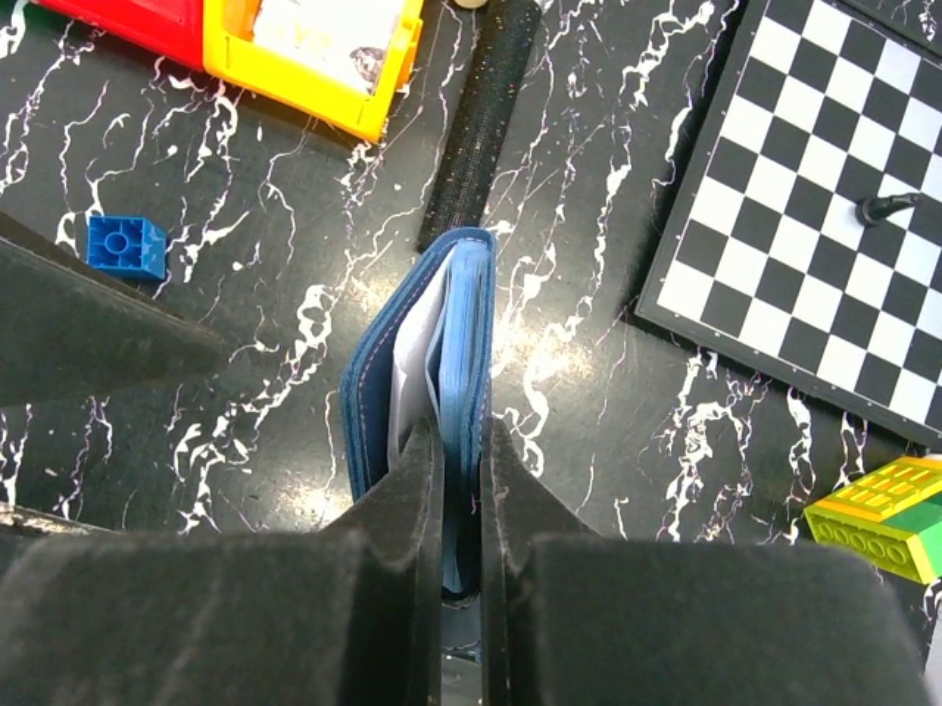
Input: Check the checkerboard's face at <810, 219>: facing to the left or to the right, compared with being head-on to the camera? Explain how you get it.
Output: Normal (right, down, forward): x=0.16, y=-0.04, z=-0.99
Result: To the right.
